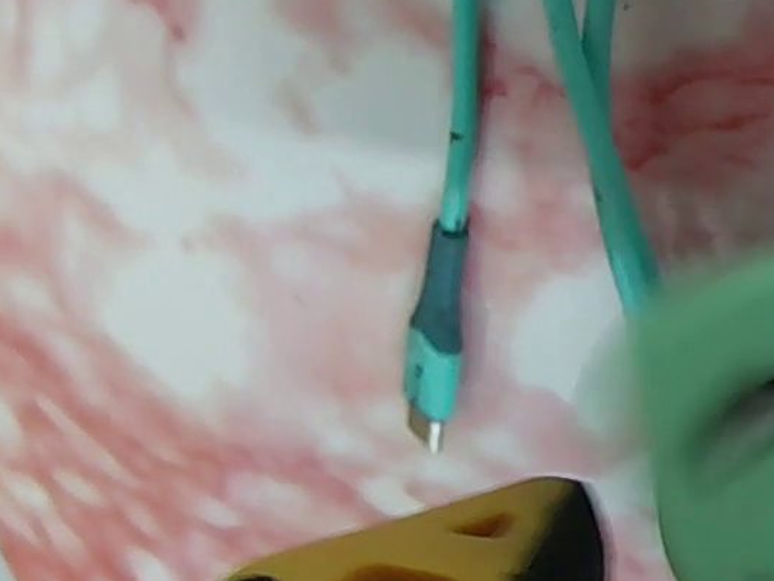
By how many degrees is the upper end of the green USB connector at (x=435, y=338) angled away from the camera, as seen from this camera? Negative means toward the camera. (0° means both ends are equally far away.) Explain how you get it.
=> Ends: upper (x=447, y=224); lower (x=427, y=451)
Axis, lower to upper (right, down, forward): [0.10, -0.85, -0.51]
Result: -34
